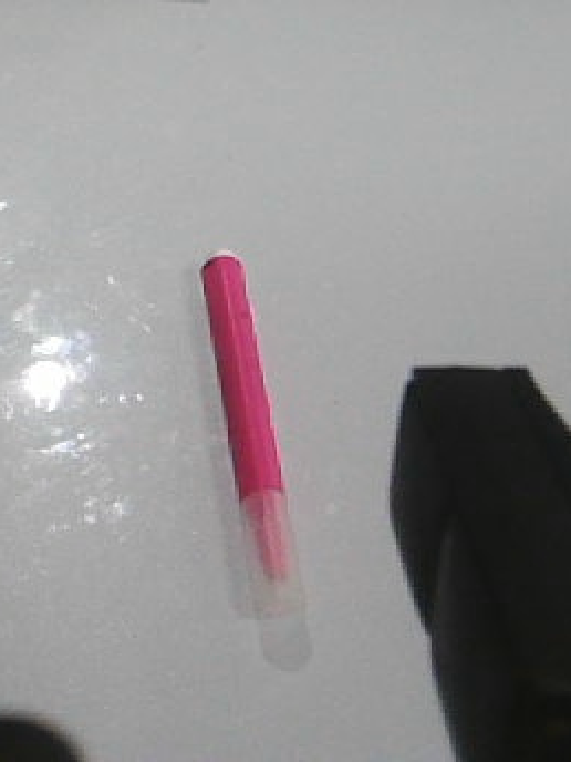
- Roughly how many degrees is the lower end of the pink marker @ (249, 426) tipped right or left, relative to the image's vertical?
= Right by 10°.
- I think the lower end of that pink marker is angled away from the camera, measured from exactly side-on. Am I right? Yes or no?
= No.
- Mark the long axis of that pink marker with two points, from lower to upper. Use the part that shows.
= (282, 614) and (219, 253)
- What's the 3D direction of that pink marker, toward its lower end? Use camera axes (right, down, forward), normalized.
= [0.17, 0.88, -0.45]
